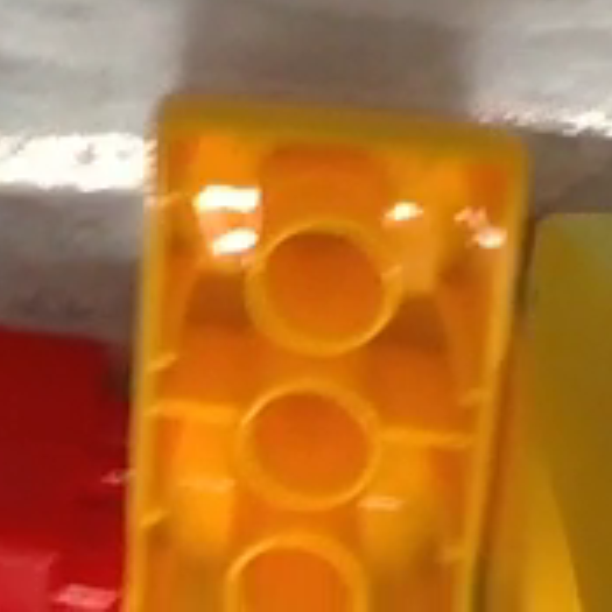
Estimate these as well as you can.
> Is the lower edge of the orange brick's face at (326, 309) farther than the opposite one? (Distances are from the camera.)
Yes
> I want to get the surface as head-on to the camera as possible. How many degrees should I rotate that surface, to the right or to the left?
Turn it 4° to the right
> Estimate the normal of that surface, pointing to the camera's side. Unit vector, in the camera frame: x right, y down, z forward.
x=-0.07, y=0.52, z=-0.85
